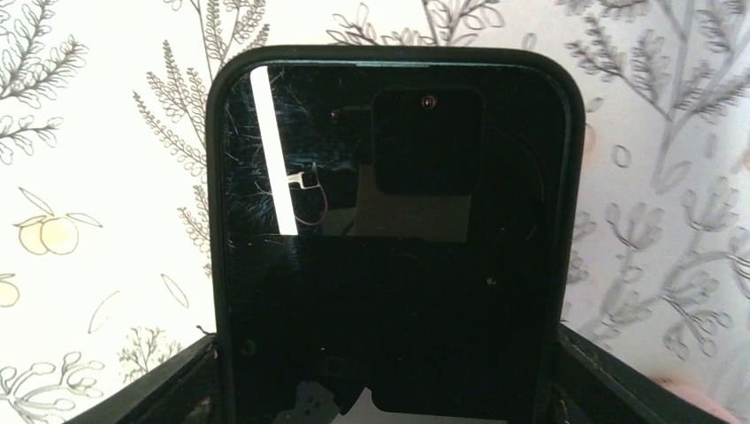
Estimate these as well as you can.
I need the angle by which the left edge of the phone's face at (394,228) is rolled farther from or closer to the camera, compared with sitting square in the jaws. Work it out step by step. Normal (right, down, forward): (-0.05, 0.18, -0.98)
Line between the fingertips: (1.00, -0.01, -0.04)
Result: 0 deg
